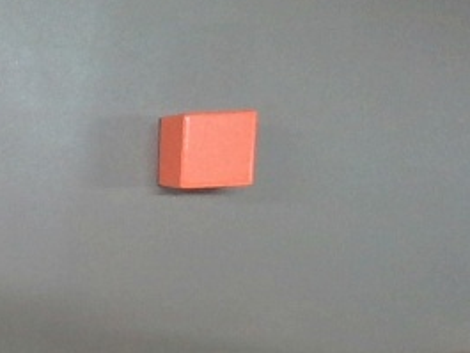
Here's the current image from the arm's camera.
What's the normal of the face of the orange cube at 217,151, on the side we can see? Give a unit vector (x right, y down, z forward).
(0.39, 0.04, -0.92)
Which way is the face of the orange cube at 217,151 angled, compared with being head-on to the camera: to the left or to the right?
to the right
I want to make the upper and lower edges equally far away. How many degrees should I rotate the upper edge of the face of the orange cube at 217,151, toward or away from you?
turn it 1° away from me
